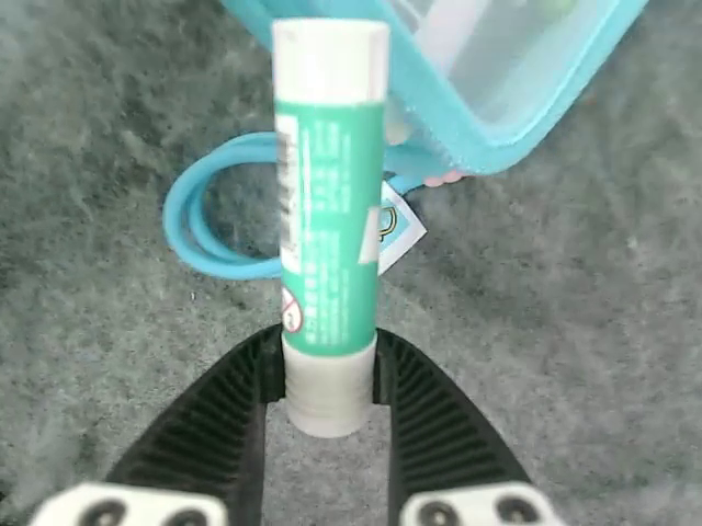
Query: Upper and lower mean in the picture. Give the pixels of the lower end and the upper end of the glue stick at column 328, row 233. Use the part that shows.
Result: column 324, row 437 and column 333, row 17
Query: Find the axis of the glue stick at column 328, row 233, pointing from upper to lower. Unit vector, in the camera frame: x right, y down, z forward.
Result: (-0.04, 0.90, 0.43)
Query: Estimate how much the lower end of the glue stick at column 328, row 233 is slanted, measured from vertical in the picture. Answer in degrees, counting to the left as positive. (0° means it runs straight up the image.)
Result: 1
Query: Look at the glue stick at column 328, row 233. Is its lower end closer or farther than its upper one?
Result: farther
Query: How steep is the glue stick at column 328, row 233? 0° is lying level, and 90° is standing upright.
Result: 9°
